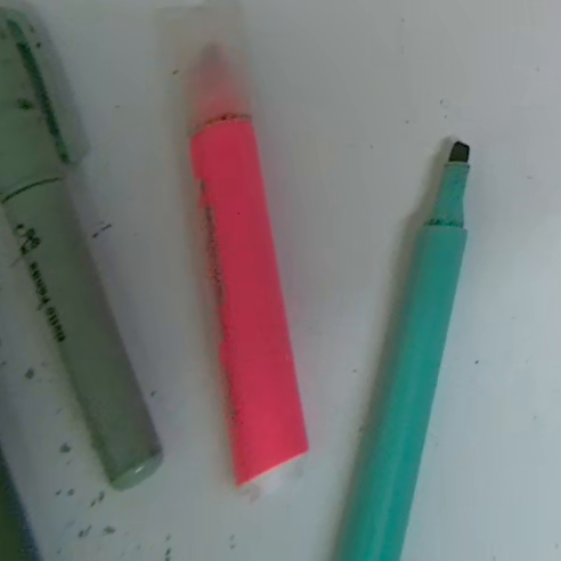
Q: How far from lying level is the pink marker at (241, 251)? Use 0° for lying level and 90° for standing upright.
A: 1 deg.
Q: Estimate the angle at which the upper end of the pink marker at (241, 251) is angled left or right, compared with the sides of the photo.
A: Left by 9 deg.
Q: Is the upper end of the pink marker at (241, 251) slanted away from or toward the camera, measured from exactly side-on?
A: Away.
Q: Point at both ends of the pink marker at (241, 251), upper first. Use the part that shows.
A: (210, 47) and (274, 472)
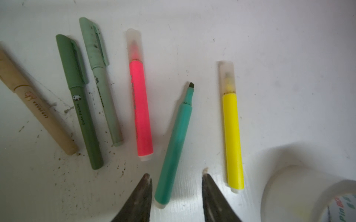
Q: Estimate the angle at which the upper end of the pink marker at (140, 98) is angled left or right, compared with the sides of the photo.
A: Left by 6 deg.
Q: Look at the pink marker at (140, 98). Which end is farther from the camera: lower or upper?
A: Upper.
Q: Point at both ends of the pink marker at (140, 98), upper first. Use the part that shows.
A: (132, 28) and (146, 160)
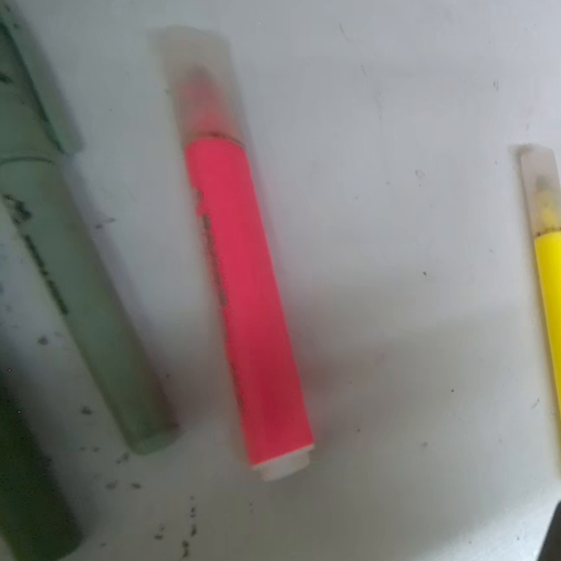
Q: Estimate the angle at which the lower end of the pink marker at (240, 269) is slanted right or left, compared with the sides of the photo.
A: Right by 13 deg.
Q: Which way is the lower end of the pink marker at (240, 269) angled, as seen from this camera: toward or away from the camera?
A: Toward.
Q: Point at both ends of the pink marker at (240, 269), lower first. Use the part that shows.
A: (287, 474) and (186, 36)
